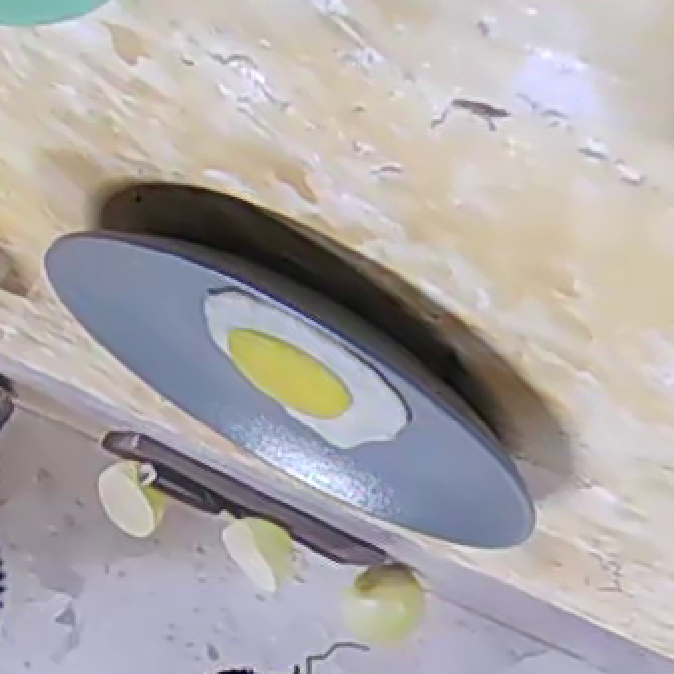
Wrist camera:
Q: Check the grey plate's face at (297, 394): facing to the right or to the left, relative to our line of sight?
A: left
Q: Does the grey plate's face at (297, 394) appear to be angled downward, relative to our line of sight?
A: yes
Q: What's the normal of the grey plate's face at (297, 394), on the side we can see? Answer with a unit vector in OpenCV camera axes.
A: [-0.43, 0.80, -0.41]
